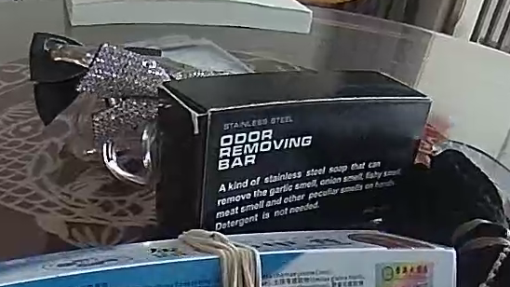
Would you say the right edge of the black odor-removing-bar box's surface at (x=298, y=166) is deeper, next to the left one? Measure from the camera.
Yes

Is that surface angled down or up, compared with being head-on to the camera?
Down

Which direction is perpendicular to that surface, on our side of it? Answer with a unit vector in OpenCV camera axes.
x=0.55, y=0.39, z=-0.73

